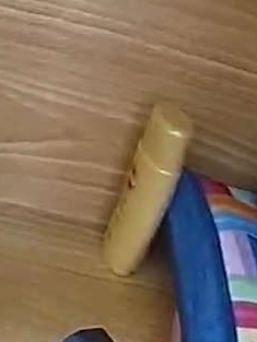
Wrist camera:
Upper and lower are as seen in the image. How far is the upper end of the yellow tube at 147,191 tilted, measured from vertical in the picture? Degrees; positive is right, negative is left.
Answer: 21
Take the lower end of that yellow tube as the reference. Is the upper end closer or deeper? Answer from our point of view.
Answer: closer
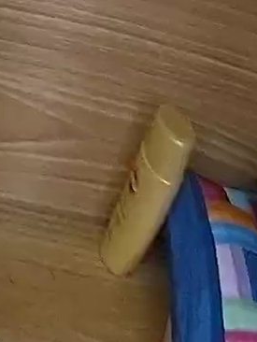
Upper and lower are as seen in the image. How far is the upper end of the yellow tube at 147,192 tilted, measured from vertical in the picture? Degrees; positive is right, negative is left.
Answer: 23
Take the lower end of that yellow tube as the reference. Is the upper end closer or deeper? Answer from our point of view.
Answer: closer
